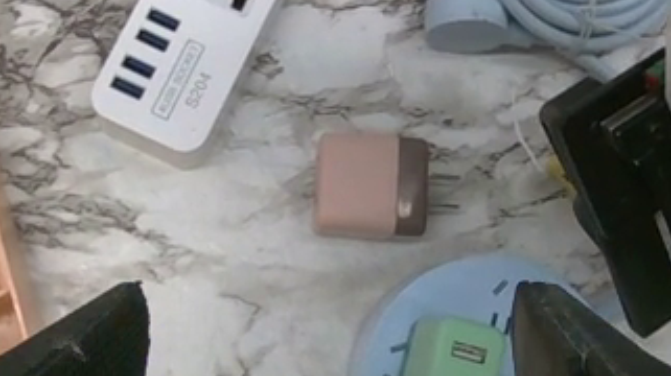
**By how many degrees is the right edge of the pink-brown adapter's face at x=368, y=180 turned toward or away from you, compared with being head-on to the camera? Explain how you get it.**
Normal (right, down, forward): (0.07, -0.19, -0.98)
Result: Away by 6°

